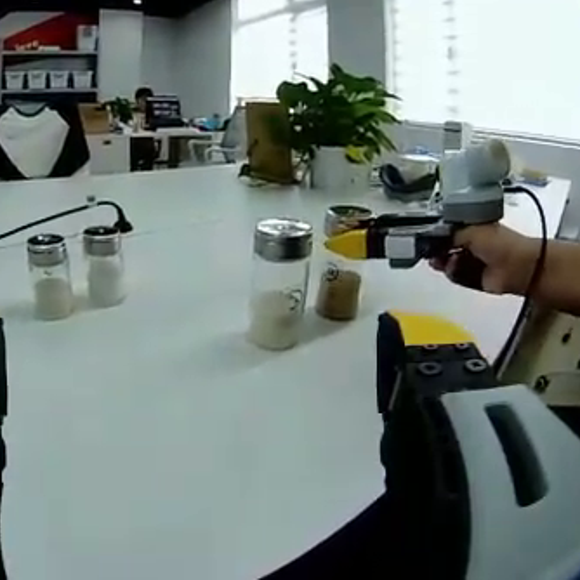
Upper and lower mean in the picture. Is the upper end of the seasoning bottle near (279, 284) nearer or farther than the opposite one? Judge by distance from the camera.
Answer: Nearer.
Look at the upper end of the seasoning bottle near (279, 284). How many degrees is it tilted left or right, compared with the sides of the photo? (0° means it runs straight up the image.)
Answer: Right by 5 degrees.
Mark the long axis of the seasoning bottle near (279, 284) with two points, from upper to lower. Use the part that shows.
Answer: (283, 219) and (273, 349)
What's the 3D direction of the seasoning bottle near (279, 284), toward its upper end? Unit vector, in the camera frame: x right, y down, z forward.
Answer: [0.07, -0.89, -0.45]
